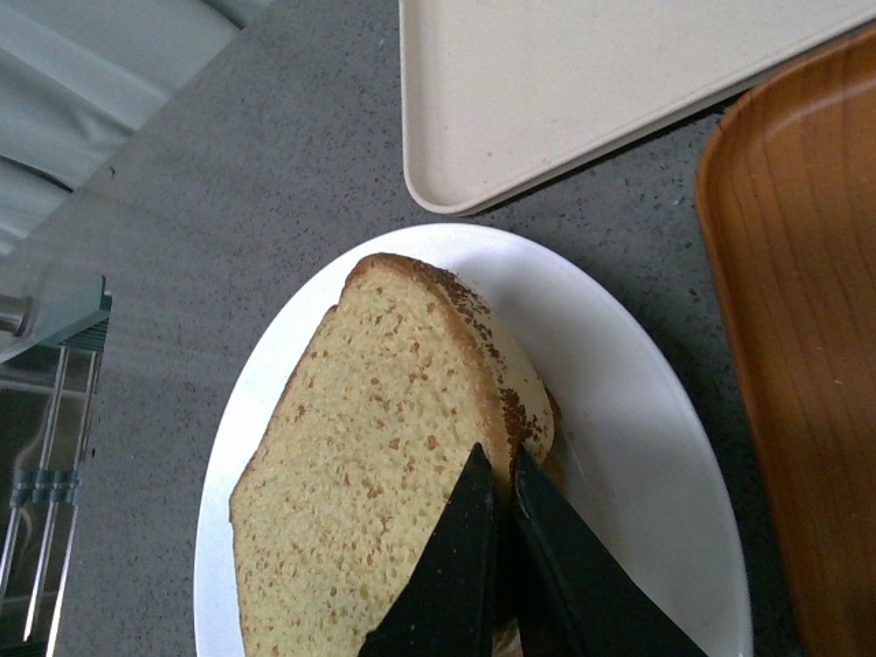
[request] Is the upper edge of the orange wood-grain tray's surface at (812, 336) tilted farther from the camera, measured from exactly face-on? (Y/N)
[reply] Y
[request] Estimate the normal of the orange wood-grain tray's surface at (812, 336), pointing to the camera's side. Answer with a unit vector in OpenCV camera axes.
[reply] (-0.64, -0.23, -0.73)
